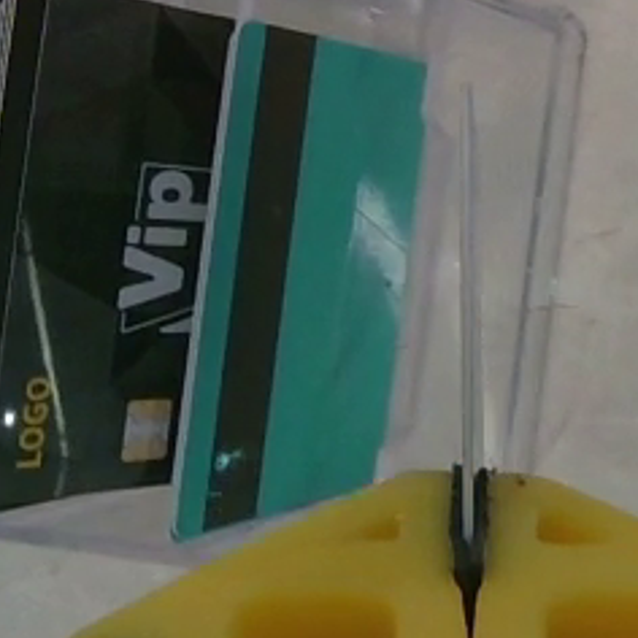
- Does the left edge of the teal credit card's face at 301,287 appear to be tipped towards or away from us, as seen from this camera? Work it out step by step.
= Normal (right, down, forward): x=0.74, y=0.18, z=-0.65
Result: towards us
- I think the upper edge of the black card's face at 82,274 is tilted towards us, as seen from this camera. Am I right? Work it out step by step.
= Normal (right, down, forward): x=0.54, y=0.19, z=-0.82
Result: yes
